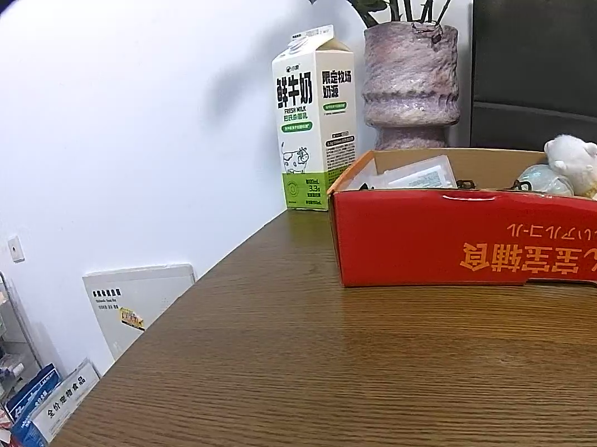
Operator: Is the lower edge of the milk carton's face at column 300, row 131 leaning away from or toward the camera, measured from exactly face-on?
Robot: Away.
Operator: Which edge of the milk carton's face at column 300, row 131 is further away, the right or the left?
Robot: Left.
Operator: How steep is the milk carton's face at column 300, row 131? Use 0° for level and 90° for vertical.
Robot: 90°.
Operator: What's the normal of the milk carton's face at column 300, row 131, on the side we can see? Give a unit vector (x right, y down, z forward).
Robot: (-0.67, 0.30, -0.68)
